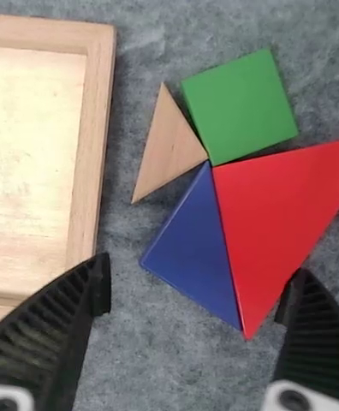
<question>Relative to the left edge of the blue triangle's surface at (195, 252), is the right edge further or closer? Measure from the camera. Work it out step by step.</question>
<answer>Normal (right, down, forward): (0.09, 0.00, -1.00)
Result: further</answer>
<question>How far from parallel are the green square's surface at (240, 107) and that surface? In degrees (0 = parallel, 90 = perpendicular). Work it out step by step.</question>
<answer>Normal (right, down, forward): (0.03, 0.07, -1.00)
Other normal: (0.09, 0.00, -1.00)
Result: 5 degrees</answer>
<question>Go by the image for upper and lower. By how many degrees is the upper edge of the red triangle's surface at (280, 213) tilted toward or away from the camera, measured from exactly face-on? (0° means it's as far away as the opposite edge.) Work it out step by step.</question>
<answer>Normal (right, down, forward): (0.00, -0.01, -1.00)
Result: 1 degree toward</answer>
